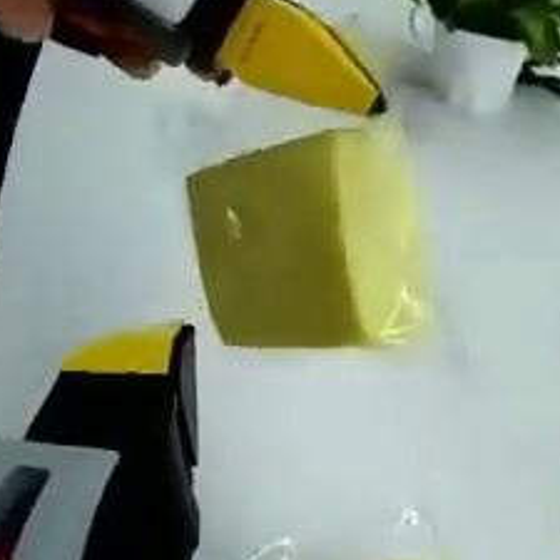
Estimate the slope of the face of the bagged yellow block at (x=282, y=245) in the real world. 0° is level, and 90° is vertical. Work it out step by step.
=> Normal (right, down, forward): (-0.71, 0.22, -0.67)
Up: (0.03, -0.68, -0.74)
Result: 71°
